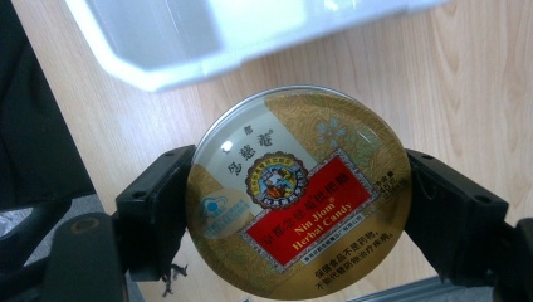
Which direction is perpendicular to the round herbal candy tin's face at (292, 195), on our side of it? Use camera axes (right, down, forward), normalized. x=0.04, y=0.22, z=-0.97
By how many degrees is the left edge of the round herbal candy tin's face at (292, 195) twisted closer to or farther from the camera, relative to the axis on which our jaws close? Closer by 2°
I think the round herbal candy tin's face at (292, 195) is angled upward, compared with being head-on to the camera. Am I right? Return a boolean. False
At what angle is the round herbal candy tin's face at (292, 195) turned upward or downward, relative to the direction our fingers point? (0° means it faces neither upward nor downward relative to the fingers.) Up by 5°
